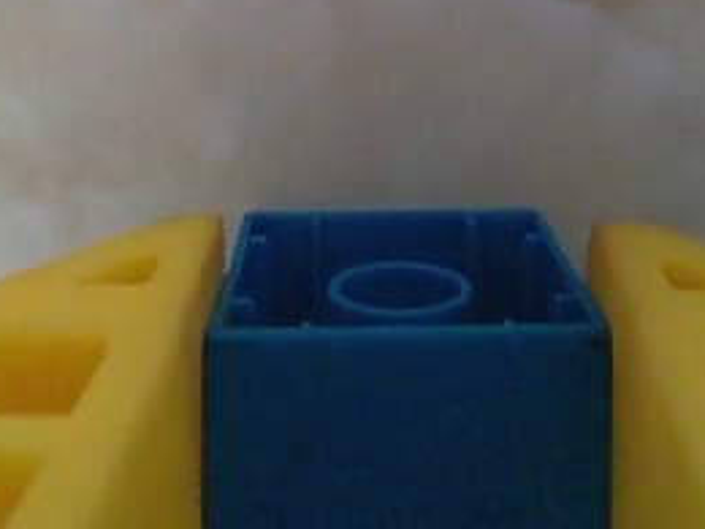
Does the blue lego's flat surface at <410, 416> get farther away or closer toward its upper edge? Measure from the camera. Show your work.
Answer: Normal (right, down, forward): [-0.01, 0.29, -0.96]
Result: closer
